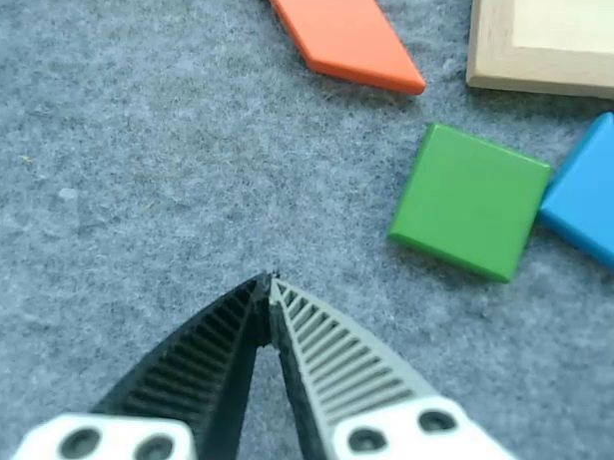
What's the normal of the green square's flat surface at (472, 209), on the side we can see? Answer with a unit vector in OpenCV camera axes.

[-0.03, -0.08, -1.00]

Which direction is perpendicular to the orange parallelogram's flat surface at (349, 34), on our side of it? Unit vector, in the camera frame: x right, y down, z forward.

[-0.03, -0.06, -1.00]

